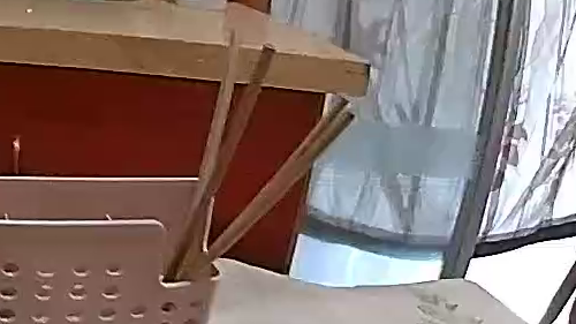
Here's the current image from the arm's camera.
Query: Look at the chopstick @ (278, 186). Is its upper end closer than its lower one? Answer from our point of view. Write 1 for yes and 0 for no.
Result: 1
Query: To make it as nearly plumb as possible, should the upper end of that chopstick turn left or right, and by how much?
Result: Turn it 29 degrees left
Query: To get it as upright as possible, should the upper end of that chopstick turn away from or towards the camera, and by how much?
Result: Turn it 13 degrees away from the camera
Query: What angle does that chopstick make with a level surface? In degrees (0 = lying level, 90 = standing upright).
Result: 59 degrees
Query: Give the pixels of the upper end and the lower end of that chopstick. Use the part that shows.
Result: (350, 104) and (201, 266)
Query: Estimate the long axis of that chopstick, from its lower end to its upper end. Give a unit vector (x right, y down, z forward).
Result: x=0.62, y=-0.66, z=-0.41
